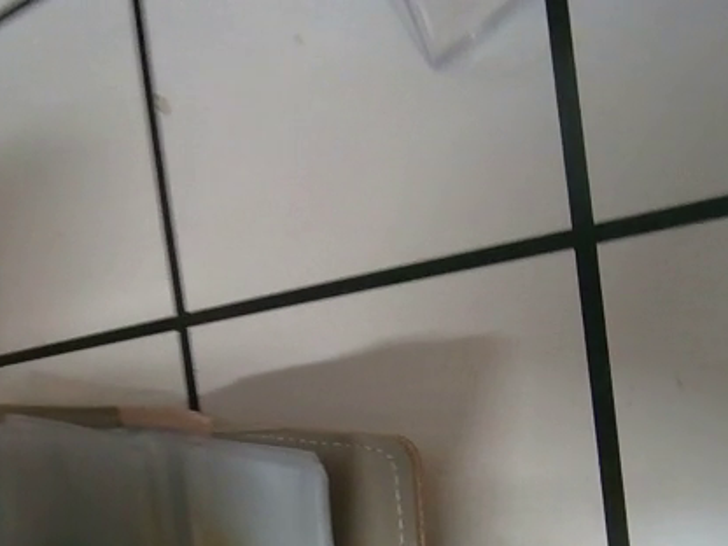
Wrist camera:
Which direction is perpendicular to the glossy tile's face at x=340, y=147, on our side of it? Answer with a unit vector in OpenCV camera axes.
(-0.41, -0.07, -0.91)
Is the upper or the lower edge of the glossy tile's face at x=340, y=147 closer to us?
The lower edge.
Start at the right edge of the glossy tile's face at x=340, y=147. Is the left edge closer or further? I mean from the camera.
Further.
